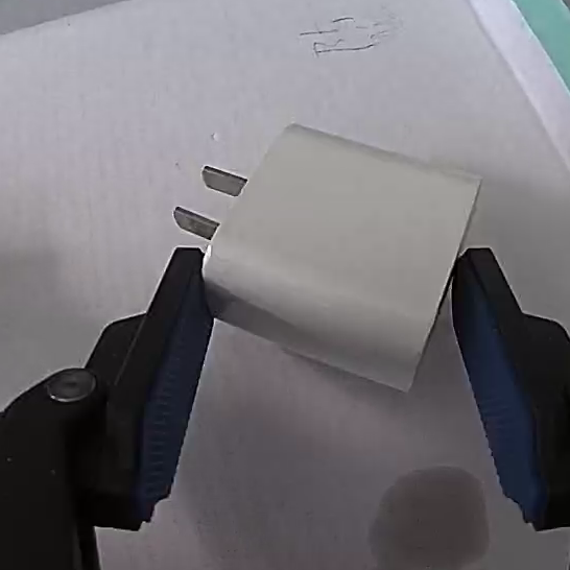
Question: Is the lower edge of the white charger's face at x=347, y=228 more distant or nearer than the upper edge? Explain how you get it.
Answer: Normal (right, down, forward): (-0.04, -0.44, -0.90)
Result: Nearer

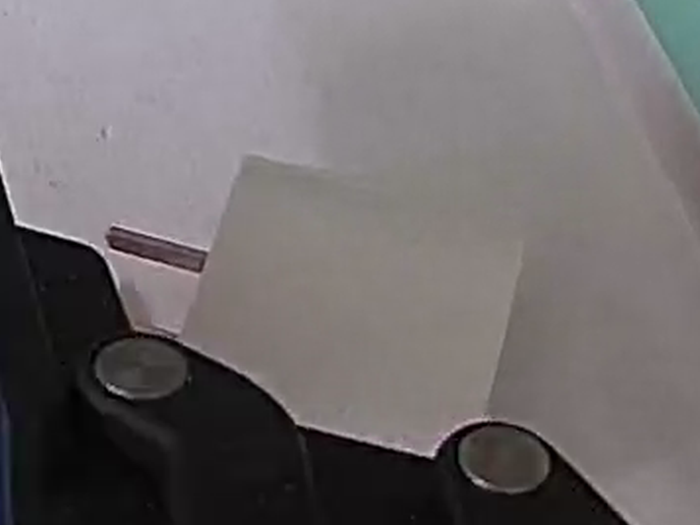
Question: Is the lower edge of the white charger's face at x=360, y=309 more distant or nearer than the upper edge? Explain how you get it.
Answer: Normal (right, down, forward): (0.11, -0.33, -0.94)
Result: Nearer

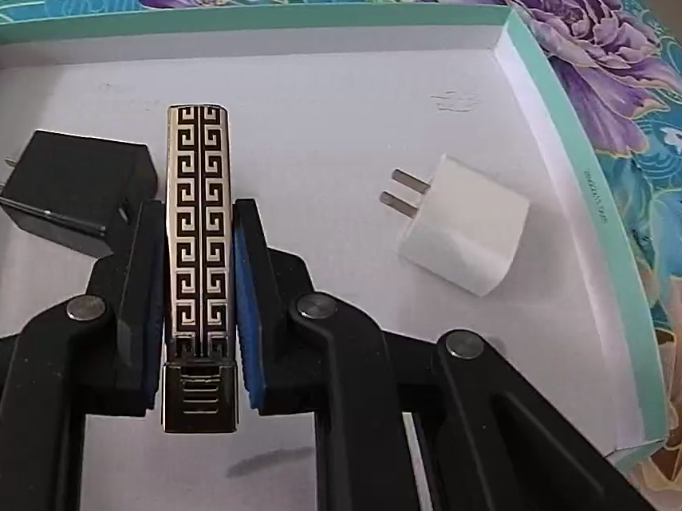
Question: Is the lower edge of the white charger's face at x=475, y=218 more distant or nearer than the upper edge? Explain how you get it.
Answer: Normal (right, down, forward): (0.15, -0.36, -0.92)
Result: Nearer

